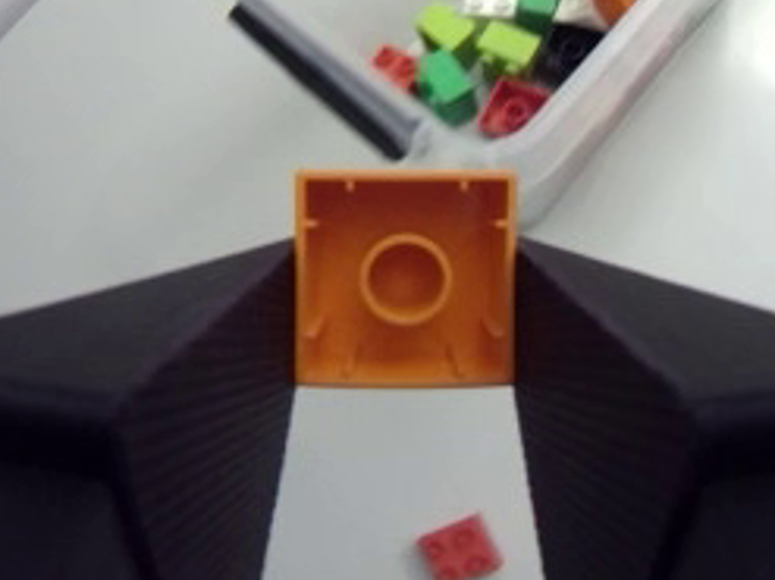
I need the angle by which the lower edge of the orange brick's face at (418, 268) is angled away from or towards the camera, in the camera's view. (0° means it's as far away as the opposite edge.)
3 deg away
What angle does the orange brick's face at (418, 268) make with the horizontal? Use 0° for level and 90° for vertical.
20 deg
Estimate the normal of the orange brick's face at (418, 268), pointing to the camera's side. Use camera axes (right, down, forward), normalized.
x=-0.03, y=0.08, z=-1.00
